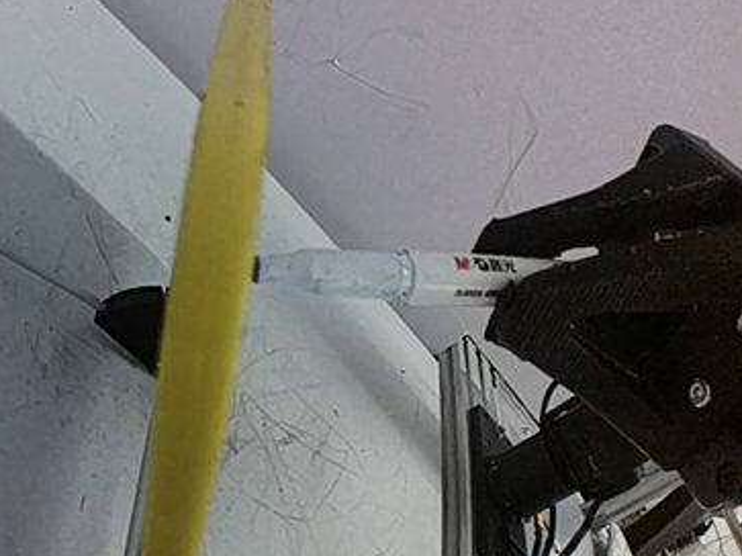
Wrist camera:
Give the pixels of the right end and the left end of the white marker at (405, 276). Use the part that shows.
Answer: (556, 282) and (254, 270)
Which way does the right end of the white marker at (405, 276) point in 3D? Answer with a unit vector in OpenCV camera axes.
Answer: (0.92, 0.03, 0.38)
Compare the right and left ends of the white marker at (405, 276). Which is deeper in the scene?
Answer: Right
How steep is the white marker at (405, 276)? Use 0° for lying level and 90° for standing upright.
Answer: 35°
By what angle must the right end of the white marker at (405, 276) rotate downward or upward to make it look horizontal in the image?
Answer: Turn it 2° up
